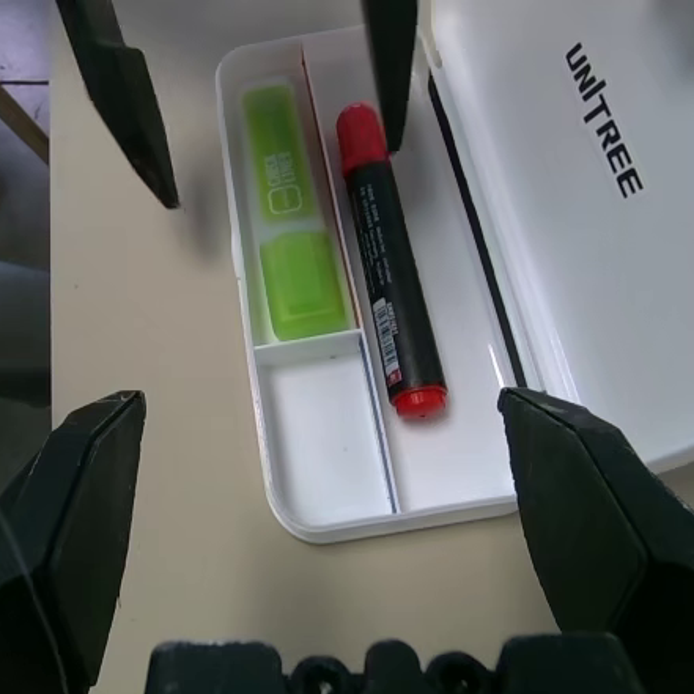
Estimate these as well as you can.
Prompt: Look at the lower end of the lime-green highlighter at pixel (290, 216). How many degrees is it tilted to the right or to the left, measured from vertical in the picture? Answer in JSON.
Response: {"direction": "right", "degrees": 11}

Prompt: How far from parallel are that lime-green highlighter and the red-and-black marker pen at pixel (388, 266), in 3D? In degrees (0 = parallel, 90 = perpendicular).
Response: 2 deg

